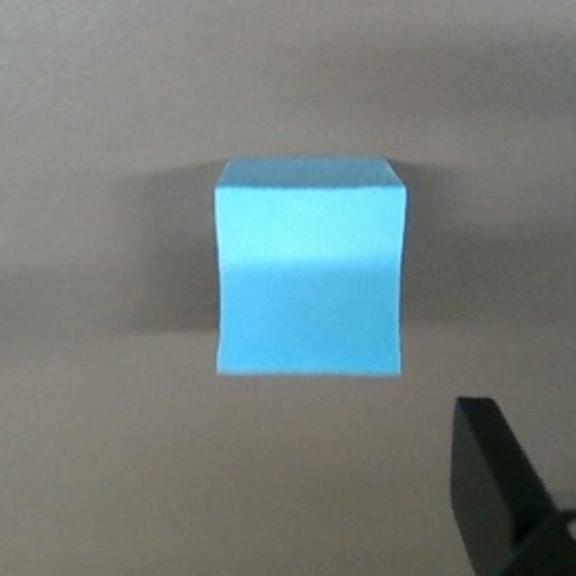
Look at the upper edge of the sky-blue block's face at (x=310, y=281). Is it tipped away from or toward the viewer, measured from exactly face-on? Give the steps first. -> Normal (right, down, forward): (0.03, 0.27, -0.96)
Result: toward
